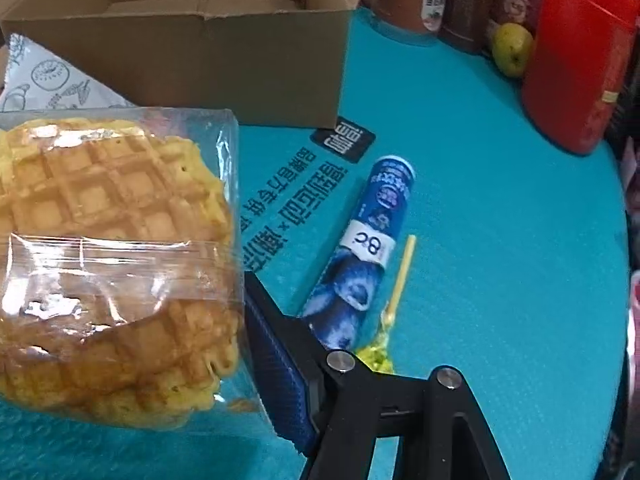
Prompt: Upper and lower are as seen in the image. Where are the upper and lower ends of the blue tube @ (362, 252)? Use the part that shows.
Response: (397, 156) and (318, 343)

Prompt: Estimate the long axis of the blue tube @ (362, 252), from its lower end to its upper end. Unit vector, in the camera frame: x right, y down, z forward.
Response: x=0.37, y=-0.68, z=0.63

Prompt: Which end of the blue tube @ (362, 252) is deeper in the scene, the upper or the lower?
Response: Upper

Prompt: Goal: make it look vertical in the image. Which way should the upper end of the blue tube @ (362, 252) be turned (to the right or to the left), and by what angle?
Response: Turn it 23° left

